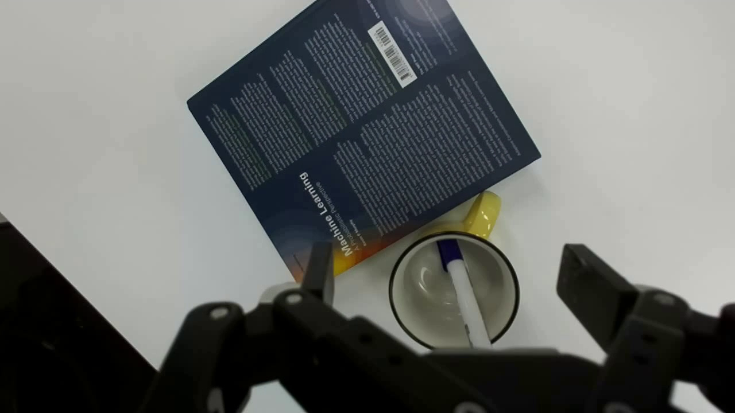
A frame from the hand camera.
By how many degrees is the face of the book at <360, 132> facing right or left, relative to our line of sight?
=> 12 degrees left
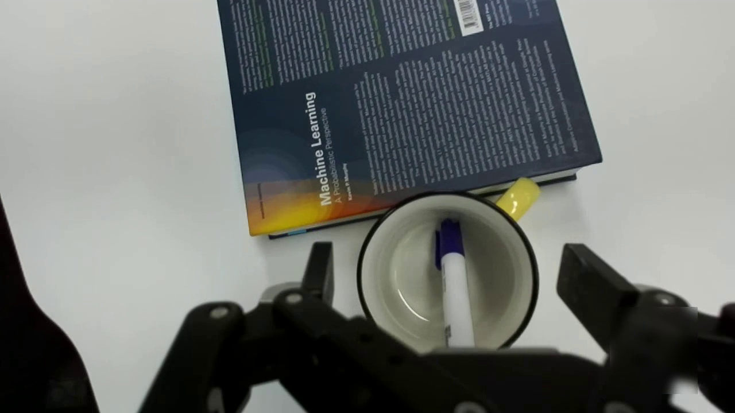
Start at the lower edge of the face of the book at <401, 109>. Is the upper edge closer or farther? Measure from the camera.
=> farther
